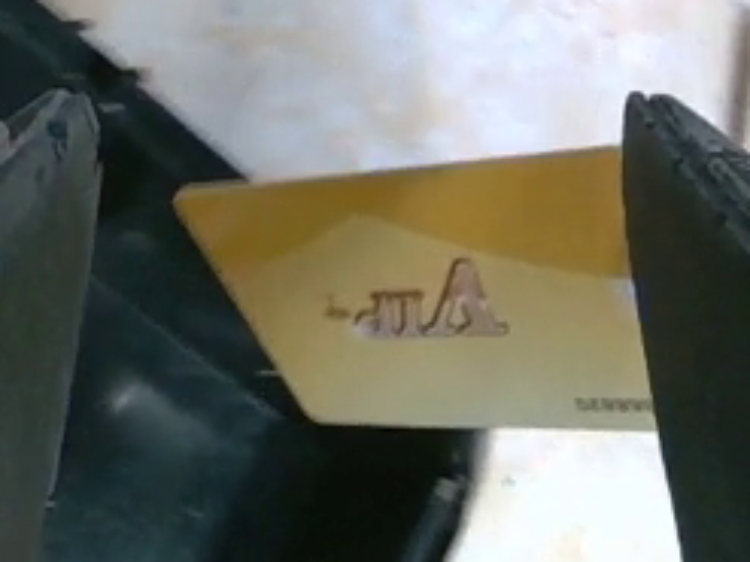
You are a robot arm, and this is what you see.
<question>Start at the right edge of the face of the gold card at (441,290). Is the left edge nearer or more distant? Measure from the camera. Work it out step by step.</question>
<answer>Normal (right, down, forward): x=-0.45, y=0.59, z=-0.67
Result: more distant</answer>
